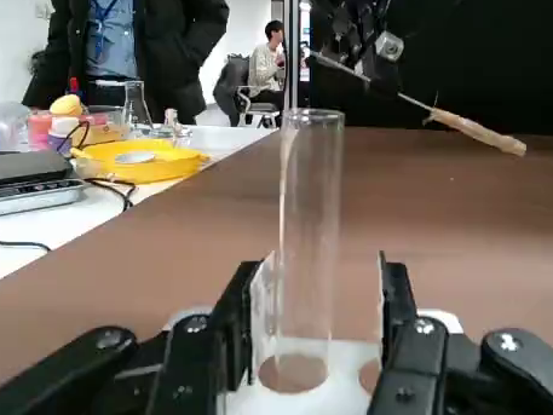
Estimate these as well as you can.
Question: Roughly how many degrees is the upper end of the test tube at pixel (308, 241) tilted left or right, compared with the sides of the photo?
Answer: 3° right

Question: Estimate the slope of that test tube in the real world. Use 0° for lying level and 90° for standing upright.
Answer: 86°

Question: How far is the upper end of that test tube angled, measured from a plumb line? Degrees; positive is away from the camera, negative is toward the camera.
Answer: 2

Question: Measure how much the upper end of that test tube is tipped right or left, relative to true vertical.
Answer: 3° right

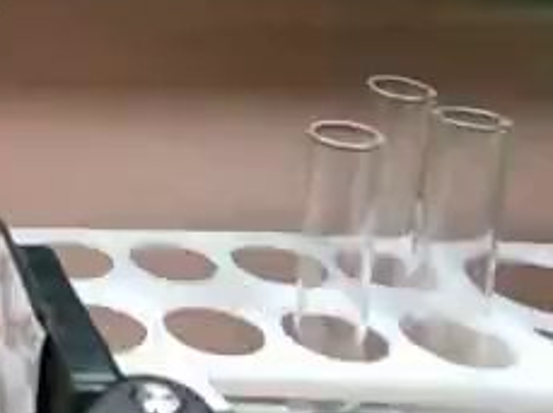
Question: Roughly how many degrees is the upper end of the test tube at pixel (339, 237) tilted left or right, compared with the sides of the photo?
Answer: 4° right

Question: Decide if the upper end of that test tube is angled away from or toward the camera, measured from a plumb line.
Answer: toward the camera

